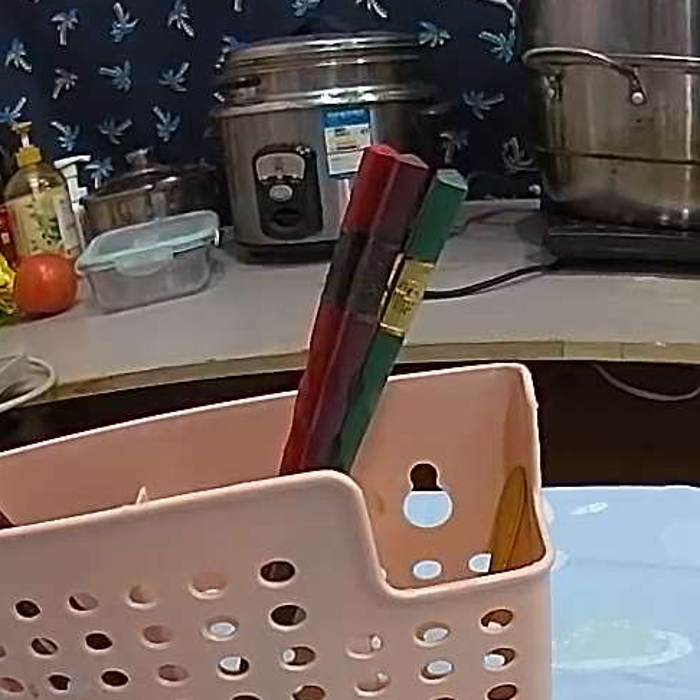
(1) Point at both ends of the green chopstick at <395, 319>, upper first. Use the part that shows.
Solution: <456, 172> and <338, 469>
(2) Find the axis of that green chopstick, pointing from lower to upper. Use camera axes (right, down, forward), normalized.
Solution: [0.30, -0.88, -0.37]
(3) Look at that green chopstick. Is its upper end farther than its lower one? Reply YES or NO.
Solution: NO
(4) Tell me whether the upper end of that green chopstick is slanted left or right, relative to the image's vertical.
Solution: right
